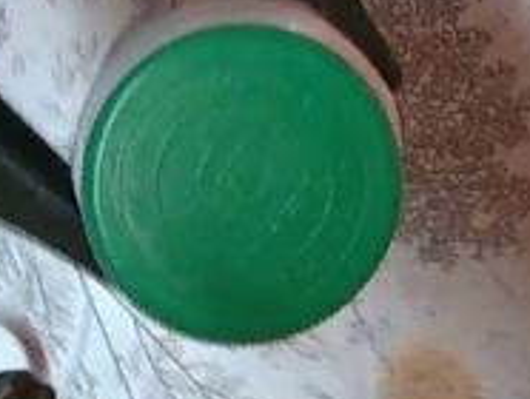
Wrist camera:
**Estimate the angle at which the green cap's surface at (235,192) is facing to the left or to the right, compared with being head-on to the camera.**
0 degrees

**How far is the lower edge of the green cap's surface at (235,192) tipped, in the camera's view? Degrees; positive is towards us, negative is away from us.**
-5

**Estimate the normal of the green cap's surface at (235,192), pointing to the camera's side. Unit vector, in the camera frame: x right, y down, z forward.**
[0.03, 0.10, -0.99]

